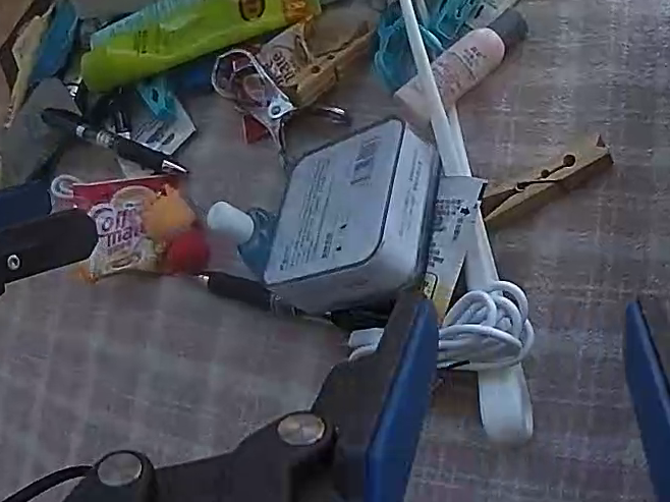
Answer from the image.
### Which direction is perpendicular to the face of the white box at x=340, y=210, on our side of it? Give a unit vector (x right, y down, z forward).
x=-0.69, y=-0.45, z=-0.57

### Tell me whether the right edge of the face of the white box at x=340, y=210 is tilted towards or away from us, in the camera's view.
Towards us

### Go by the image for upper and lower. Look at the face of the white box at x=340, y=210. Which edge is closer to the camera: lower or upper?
The lower edge

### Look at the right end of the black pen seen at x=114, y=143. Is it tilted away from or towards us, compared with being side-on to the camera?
Towards us

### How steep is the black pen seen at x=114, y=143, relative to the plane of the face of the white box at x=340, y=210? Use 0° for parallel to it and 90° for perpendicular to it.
32°

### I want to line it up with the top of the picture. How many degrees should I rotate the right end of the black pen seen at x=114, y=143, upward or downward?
Turn it 23° upward

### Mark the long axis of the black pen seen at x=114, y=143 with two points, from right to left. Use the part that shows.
x=187, y=173 and x=42, y=111

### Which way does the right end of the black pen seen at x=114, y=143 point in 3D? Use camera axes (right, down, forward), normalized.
x=0.88, y=0.30, z=-0.37

